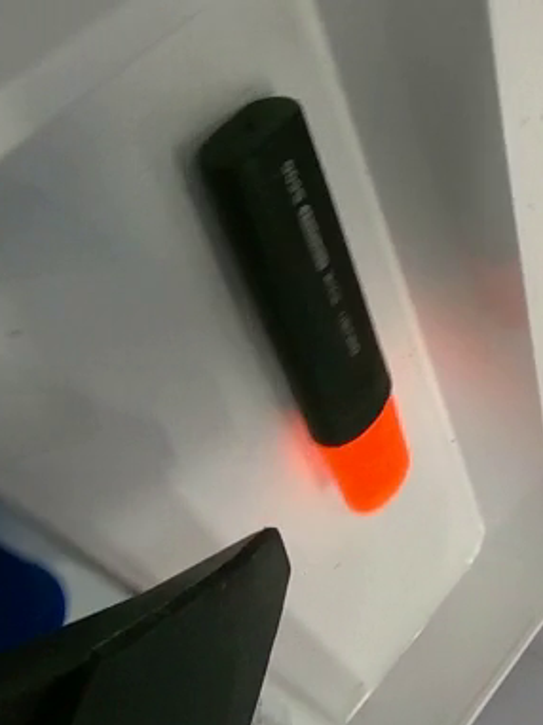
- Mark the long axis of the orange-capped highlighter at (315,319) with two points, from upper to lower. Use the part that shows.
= (232,107) and (387,505)
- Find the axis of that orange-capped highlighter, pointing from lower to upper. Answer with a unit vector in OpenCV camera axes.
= [-0.32, -0.71, -0.63]
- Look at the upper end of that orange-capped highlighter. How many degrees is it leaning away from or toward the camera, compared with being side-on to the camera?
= 41 deg toward the camera.
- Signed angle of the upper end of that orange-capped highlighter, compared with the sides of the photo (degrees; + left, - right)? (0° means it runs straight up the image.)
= 21
